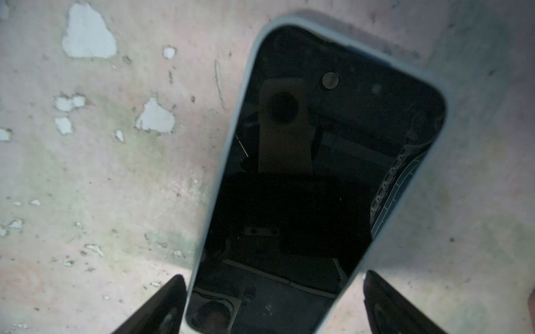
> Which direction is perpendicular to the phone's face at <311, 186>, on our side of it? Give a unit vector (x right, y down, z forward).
x=-0.04, y=0.26, z=-0.96
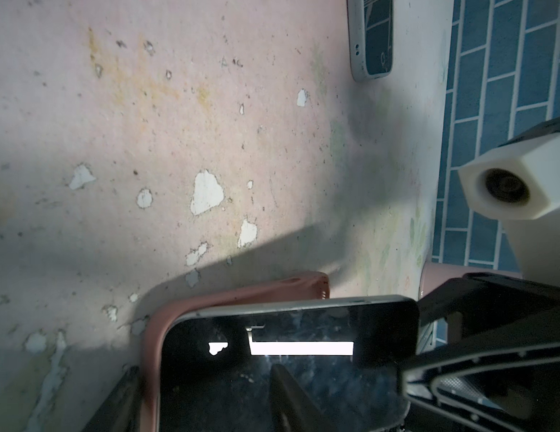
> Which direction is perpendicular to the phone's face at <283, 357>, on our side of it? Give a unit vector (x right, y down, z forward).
x=0.60, y=-0.02, z=-0.80
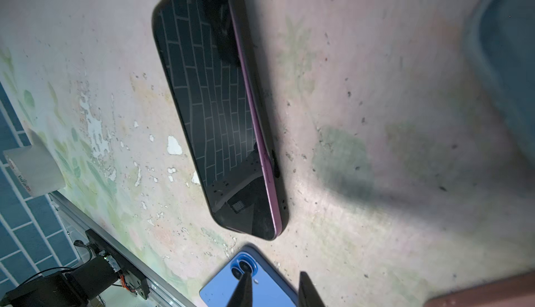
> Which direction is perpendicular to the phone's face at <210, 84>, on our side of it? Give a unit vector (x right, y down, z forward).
x=-0.06, y=0.30, z=-0.95
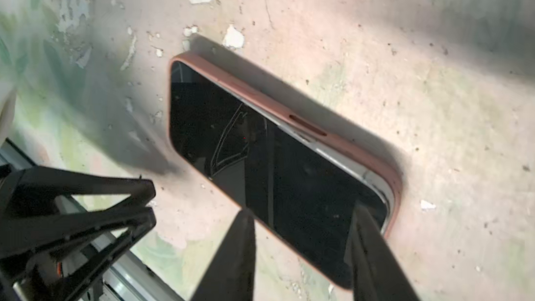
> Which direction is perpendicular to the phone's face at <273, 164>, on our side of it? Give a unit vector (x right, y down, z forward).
x=-0.58, y=0.46, z=-0.68
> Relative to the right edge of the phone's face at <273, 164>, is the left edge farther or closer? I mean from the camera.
farther
